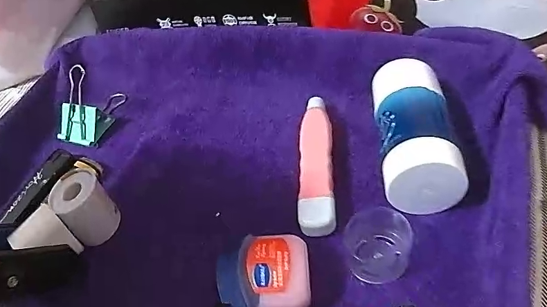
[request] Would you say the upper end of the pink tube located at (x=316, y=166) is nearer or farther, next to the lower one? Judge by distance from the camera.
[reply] farther
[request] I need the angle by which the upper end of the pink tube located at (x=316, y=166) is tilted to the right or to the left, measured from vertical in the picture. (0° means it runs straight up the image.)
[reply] left by 2°
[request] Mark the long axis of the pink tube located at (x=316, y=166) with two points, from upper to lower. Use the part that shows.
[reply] (x=314, y=97) and (x=318, y=236)
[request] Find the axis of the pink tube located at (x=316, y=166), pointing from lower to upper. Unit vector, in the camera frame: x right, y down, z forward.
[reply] x=0.04, y=-0.71, z=0.70
